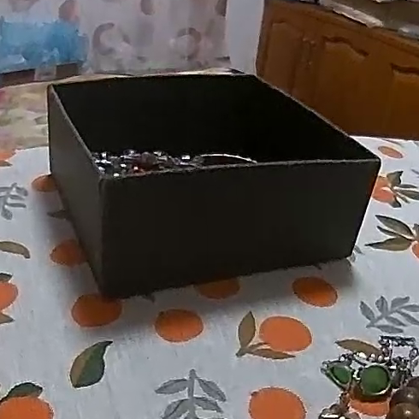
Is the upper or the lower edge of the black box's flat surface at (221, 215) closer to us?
Upper
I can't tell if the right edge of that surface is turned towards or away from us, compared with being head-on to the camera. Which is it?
Away
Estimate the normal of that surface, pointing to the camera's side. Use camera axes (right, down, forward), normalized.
x=0.39, y=0.52, z=-0.76
